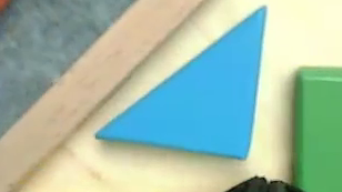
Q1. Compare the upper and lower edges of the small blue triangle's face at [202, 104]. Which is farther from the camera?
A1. The lower edge

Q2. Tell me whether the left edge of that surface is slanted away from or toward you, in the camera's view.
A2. Away from me

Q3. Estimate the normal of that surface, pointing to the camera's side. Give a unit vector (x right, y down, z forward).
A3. x=-0.23, y=0.21, z=-0.95

